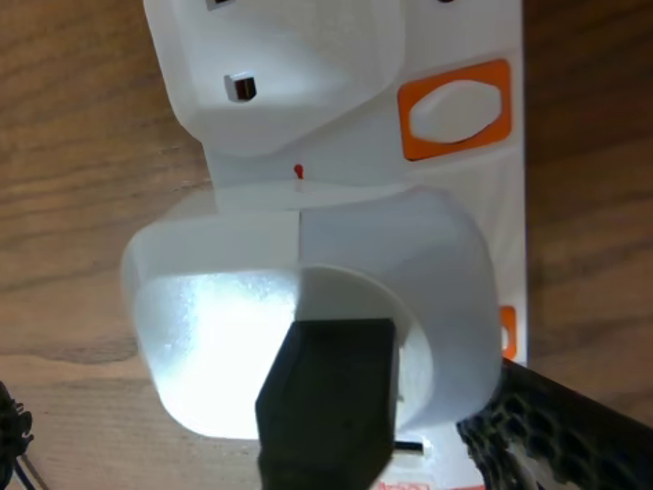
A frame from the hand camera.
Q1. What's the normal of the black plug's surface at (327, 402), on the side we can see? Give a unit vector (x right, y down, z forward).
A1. [-0.10, -0.91, -0.39]

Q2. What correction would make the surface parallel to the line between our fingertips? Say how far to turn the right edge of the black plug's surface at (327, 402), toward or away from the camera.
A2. Turn it away from the camera by 11°

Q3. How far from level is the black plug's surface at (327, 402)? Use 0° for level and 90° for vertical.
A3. 90°

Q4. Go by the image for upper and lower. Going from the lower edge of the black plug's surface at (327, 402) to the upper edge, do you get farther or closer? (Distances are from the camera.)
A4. Farther

